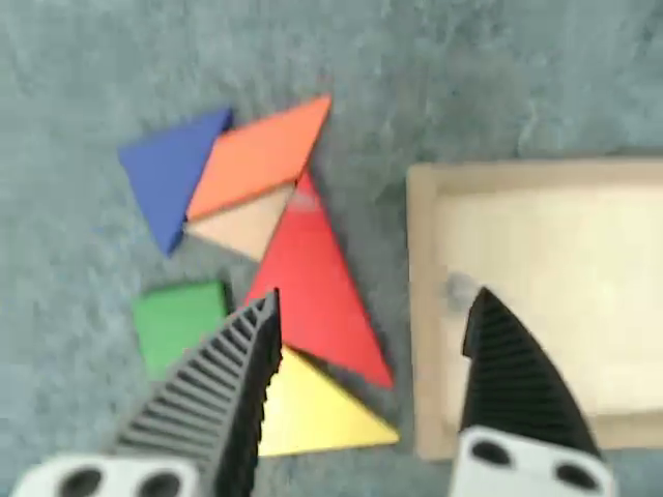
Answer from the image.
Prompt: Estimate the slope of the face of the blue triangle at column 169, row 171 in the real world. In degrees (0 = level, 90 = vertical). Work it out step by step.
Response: Normal (right, down, forward): x=0.05, y=0.02, z=-1.00
Up: x=0.05, y=0.03, z=-1.00
Result: 1 deg

